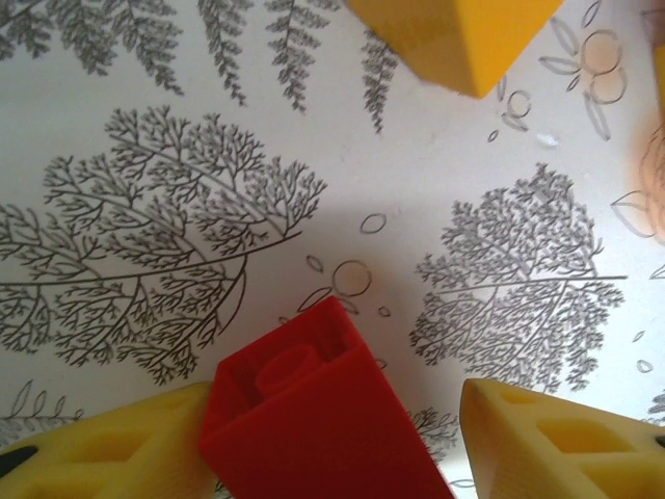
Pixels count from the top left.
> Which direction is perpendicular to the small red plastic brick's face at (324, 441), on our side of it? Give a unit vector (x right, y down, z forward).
[0.10, 0.17, -0.98]
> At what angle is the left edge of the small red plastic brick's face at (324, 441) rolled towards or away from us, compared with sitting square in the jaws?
7 deg towards us
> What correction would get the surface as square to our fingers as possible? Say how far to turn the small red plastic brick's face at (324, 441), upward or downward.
Turn it 16 deg downward
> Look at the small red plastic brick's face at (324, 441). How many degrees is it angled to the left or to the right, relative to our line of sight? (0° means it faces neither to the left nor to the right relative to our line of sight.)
6 deg to the right
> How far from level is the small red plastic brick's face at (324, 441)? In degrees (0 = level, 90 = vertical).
3 deg
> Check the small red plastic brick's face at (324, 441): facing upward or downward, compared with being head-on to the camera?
Downward
